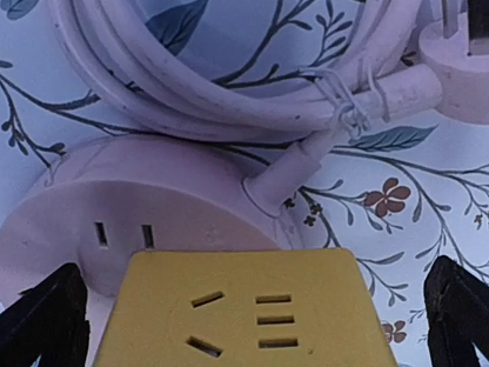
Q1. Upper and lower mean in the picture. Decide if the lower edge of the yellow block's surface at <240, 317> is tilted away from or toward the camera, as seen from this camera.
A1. toward the camera

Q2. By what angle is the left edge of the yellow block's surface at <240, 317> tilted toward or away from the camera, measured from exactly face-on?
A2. away from the camera by 1 deg

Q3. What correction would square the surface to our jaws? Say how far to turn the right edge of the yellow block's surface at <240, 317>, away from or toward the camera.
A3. turn it toward the camera by 1 deg

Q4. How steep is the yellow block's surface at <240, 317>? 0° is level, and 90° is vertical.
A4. 89 deg

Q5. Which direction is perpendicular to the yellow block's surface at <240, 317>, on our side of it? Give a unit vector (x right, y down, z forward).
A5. x=-0.01, y=-0.89, z=-0.46

